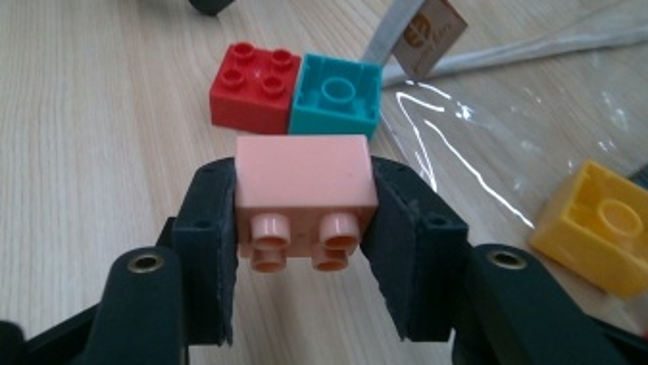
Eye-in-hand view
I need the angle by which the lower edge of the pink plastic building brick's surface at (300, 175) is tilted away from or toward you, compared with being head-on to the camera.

34 degrees toward.

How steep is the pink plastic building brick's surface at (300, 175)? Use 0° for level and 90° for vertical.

3 degrees.

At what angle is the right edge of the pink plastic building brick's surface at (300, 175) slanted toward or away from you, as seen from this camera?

5 degrees away.

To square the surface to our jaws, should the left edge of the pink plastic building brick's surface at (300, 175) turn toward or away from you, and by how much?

0 degrees.

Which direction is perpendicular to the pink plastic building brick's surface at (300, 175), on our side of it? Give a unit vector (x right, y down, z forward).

(0.11, -0.54, -0.83)

